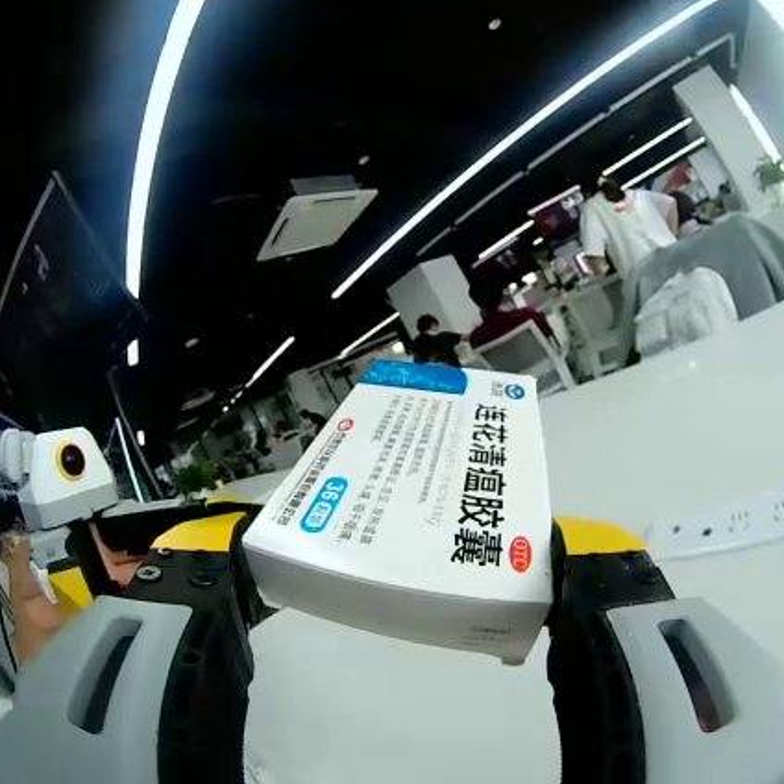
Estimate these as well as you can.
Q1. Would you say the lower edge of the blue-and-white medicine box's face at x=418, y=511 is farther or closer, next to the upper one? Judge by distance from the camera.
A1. closer

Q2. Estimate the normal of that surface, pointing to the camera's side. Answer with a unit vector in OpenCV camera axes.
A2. x=0.03, y=-0.86, z=-0.52

